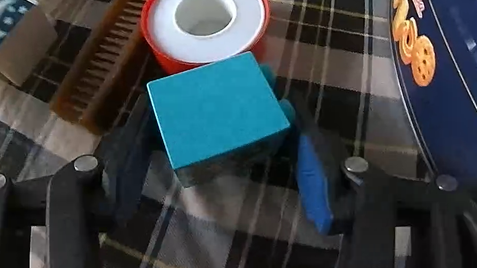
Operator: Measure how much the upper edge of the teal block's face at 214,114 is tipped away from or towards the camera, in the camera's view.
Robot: away by 22°
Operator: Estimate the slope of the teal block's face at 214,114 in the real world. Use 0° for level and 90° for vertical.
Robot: 7°
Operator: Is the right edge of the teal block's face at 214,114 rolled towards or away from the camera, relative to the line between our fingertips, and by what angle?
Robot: away by 2°
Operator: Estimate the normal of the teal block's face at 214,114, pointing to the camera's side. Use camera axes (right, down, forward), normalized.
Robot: [0.09, -0.32, -0.94]
